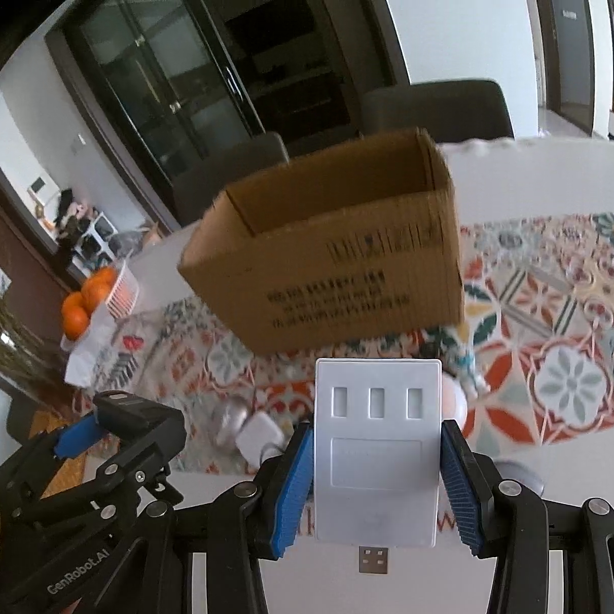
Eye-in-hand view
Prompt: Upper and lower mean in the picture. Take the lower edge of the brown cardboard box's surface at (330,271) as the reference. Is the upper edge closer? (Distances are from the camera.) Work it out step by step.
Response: Normal (right, down, forward): [-0.11, 0.77, -0.63]
Result: Yes.

